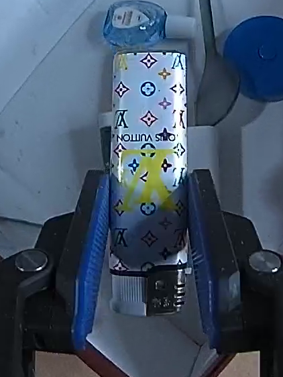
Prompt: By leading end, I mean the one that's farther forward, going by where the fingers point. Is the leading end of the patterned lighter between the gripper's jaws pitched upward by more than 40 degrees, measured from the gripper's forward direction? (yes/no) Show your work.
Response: Ends: upper [147, 49]; lower [150, 315]
Axis, lower to upper (right, down, forward): x=-0.01, y=-1.00, z=-0.02
Fingers: x=0.01, y=-0.50, z=0.86
Result: Yes

